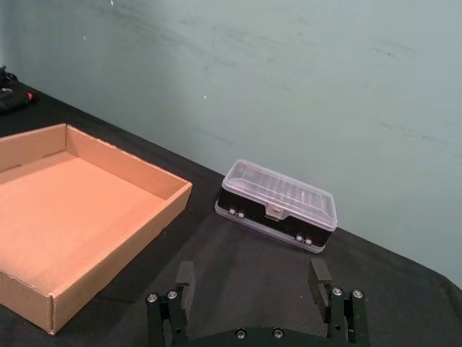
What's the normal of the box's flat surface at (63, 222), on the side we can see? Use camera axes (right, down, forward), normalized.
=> [0.30, -0.85, -0.44]
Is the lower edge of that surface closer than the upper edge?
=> Yes
